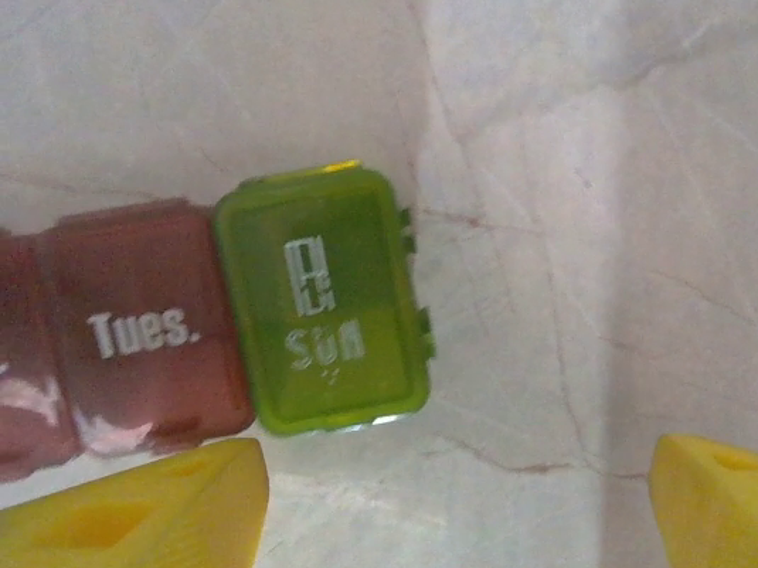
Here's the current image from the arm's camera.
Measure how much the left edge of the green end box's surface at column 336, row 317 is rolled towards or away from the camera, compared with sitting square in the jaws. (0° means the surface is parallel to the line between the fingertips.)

4 deg towards

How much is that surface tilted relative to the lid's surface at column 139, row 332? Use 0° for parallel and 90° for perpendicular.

1 deg

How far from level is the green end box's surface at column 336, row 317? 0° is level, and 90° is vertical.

2 deg

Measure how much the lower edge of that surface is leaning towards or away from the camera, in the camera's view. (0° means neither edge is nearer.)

15 deg away

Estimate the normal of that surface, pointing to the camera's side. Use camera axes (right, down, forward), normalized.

[-0.06, 0.19, -0.98]

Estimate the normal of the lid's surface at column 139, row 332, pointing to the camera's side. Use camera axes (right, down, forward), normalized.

[-0.05, 0.19, -0.98]

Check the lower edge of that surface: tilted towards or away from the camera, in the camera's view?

away

